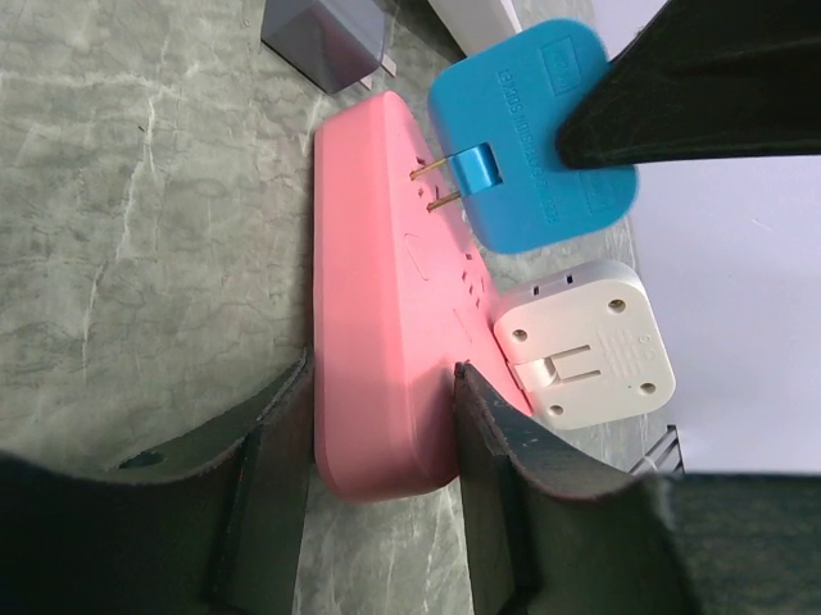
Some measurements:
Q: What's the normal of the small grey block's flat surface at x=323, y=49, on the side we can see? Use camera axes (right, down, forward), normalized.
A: [0.00, 0.94, -0.34]
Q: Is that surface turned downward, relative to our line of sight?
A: Yes.
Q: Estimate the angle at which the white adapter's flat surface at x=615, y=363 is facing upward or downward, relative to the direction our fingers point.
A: 15 degrees up.
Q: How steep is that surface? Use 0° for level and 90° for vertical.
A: 82 degrees.
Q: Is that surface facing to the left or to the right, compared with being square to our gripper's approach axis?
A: Left.
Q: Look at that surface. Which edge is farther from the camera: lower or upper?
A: Lower.
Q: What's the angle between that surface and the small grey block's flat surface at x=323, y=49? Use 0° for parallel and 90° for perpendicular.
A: 37 degrees.
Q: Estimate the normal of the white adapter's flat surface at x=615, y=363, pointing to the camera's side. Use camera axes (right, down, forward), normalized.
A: [-0.26, 0.56, -0.79]
